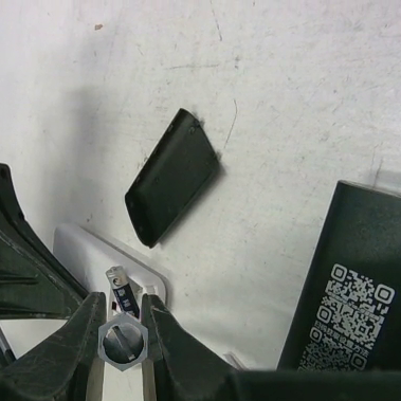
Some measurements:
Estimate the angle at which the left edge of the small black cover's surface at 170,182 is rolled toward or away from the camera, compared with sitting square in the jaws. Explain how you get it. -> Normal (right, down, forward): [-0.77, -0.09, -0.63]
Line between the fingertips: [0.99, 0.02, 0.17]
Result: 60° away
